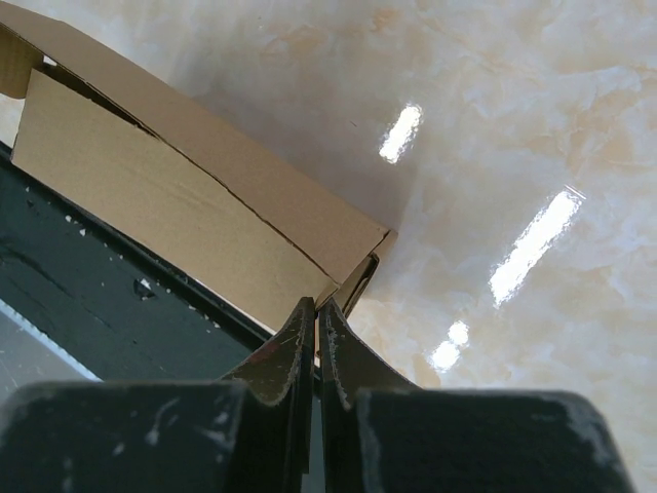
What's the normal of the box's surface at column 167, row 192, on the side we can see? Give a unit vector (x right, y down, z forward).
[-0.29, 0.24, -0.93]
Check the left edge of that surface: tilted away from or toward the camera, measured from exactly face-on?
Away from the camera
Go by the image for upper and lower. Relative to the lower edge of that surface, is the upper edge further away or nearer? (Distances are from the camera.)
Nearer
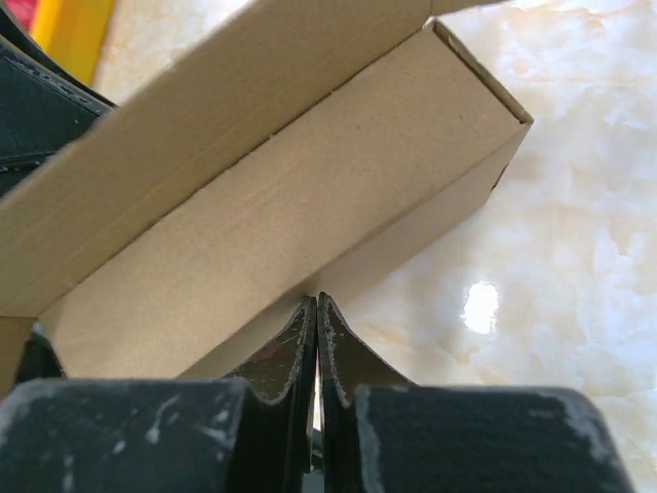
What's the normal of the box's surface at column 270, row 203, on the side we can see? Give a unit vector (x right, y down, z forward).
[-0.16, -0.14, -0.98]
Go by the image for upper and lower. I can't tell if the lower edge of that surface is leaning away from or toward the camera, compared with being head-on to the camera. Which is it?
Toward the camera
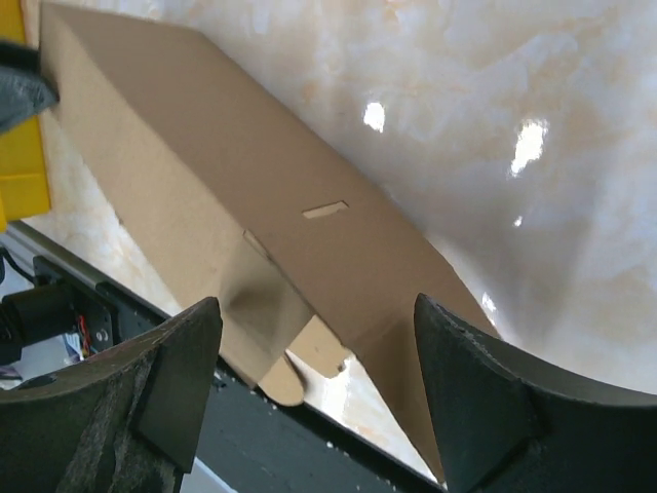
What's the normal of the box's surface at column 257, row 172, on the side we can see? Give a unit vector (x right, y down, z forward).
[0.42, -0.69, -0.59]
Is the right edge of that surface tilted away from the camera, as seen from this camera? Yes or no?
Yes
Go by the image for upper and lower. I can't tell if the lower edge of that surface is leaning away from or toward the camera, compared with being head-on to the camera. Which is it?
Toward the camera
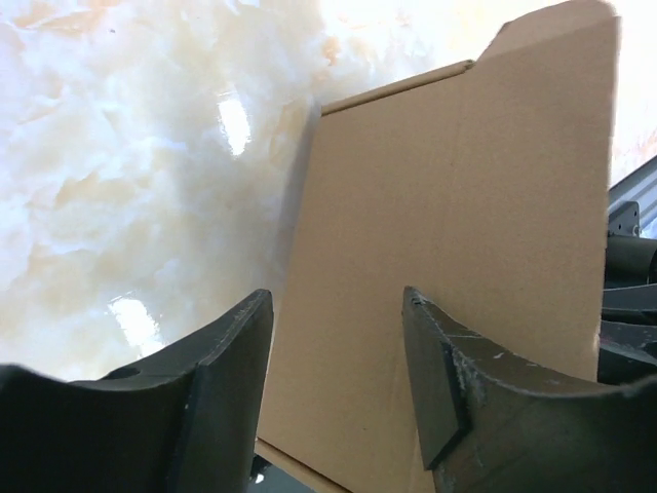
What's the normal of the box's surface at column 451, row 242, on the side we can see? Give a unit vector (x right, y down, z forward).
[-0.75, -0.24, -0.61]
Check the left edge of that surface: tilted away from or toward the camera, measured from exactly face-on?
Away from the camera
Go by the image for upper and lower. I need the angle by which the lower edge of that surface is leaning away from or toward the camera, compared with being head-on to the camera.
Toward the camera by 17 deg
